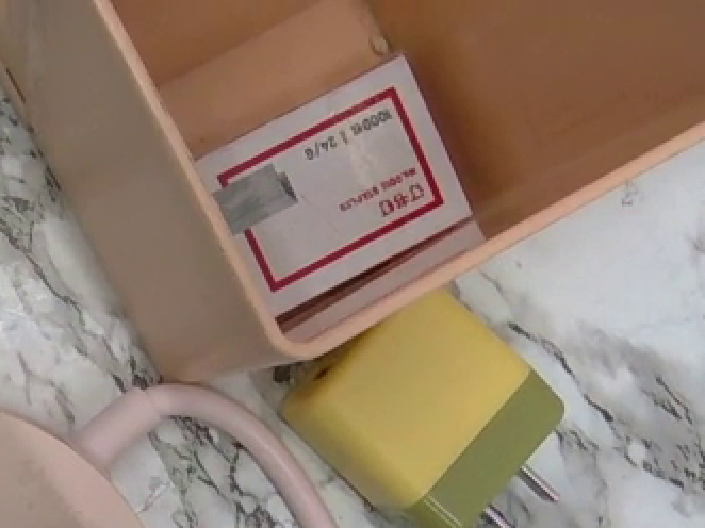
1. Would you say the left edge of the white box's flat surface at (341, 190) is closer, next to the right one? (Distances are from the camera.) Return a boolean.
true
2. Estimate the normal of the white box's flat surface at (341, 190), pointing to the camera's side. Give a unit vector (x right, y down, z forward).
[0.36, -0.15, -0.92]
